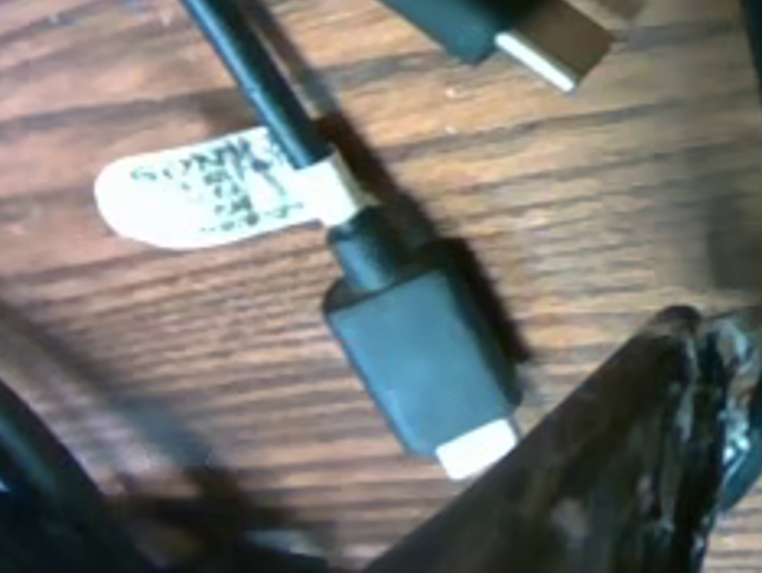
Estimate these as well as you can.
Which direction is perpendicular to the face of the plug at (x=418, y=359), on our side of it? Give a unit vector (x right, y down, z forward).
(-0.25, 0.60, -0.76)
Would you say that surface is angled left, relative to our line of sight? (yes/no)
yes
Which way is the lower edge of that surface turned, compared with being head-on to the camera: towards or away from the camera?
away
